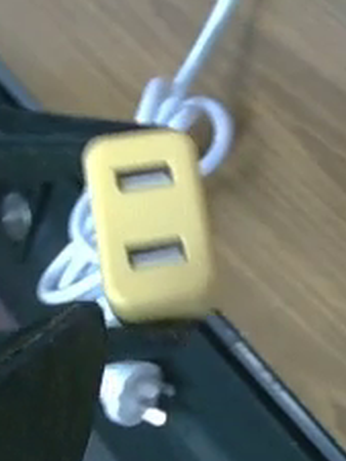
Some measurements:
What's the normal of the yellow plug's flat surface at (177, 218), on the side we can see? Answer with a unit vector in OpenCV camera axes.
(-0.02, -0.19, -0.98)
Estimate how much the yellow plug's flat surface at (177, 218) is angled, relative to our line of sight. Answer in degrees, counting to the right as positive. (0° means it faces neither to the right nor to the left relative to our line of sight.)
-1
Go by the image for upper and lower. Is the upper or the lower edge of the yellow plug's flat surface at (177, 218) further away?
Upper.
